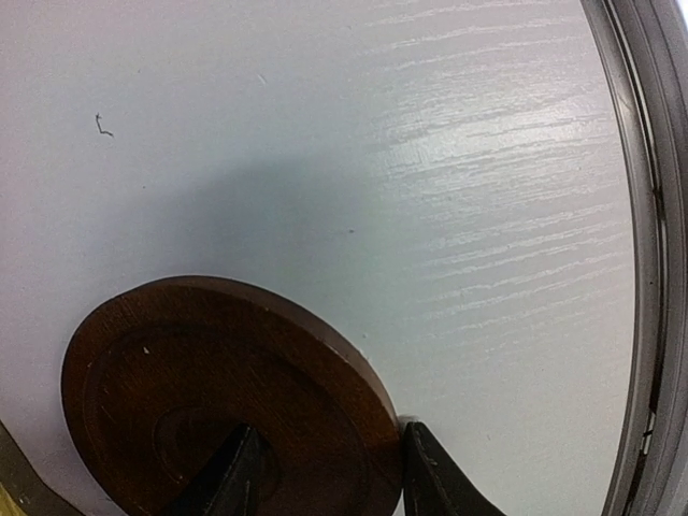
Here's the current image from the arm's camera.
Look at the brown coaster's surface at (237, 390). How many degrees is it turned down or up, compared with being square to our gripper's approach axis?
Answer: Up by 14 degrees
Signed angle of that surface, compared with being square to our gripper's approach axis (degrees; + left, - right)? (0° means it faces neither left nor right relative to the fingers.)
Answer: 5
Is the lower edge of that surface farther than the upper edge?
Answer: Yes
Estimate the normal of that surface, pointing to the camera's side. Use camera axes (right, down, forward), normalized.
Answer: [-0.07, 0.20, -0.98]
